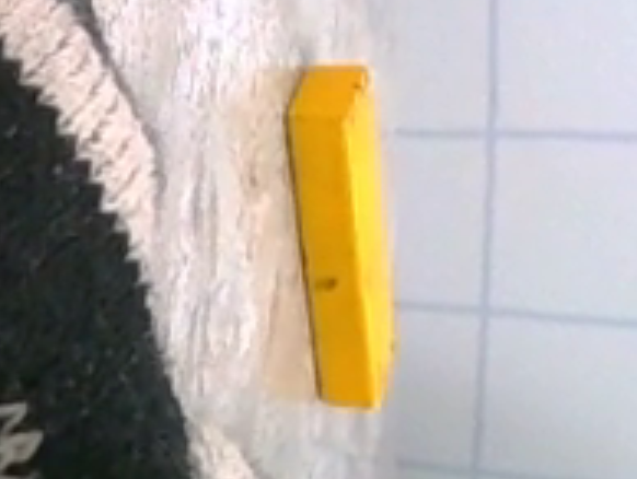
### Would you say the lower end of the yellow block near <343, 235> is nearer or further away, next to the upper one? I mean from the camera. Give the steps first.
Ends: lower <358, 408>; upper <327, 66>
Axis, upper to lower (right, down, forward): x=0.07, y=0.86, z=0.50
Result: Further away.

